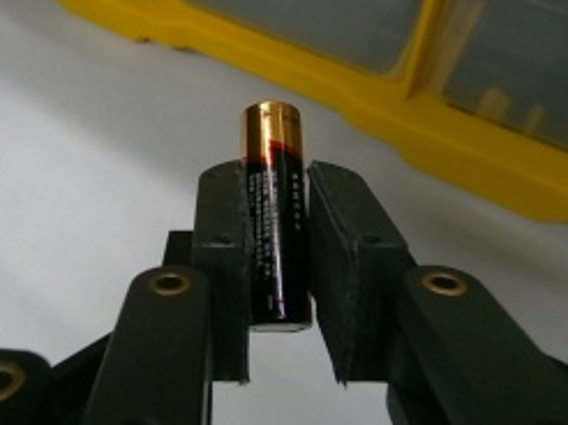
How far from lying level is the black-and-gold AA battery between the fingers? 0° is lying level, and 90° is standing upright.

11°.

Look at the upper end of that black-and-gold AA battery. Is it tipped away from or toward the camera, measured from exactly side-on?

Away.

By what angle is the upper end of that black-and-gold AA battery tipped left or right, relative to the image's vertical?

Left by 4°.

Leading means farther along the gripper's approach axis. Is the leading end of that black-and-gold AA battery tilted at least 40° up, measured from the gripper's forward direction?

Yes.

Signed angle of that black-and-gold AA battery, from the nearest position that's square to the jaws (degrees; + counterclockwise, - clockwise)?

2

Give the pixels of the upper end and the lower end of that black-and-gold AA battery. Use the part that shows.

(270, 102) and (284, 329)

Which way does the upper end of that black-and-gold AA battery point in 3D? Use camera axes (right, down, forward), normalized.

(-0.06, -0.95, 0.29)

